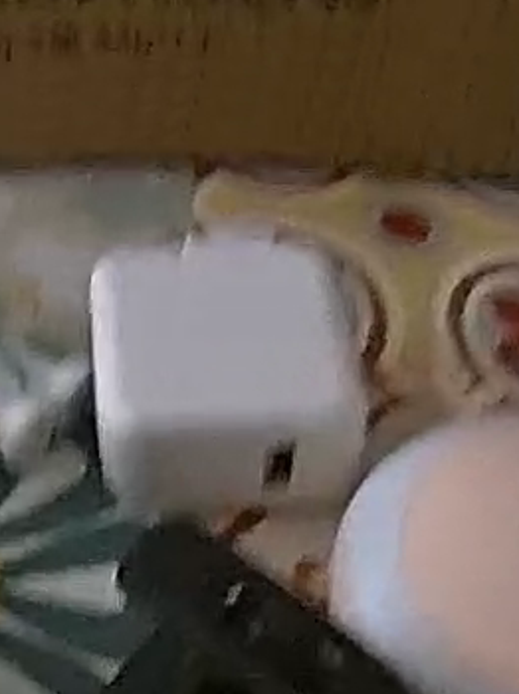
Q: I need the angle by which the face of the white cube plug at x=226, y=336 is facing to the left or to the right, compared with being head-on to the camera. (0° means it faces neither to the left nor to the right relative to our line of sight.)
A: 0 degrees
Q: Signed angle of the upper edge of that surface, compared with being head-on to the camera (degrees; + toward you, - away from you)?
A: -41
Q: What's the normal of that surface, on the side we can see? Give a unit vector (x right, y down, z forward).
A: (0.03, -0.64, -0.77)
